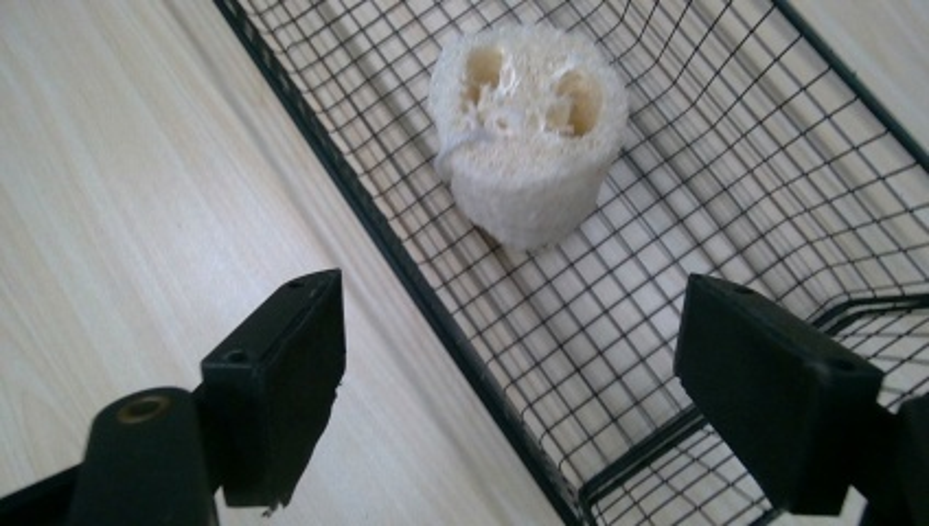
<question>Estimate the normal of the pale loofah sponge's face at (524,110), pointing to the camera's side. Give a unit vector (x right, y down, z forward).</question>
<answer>x=0.03, y=-0.29, z=-0.96</answer>
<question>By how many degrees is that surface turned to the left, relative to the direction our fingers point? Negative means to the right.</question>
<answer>-1</answer>
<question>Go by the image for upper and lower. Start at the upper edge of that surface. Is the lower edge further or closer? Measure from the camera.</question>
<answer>Closer.</answer>
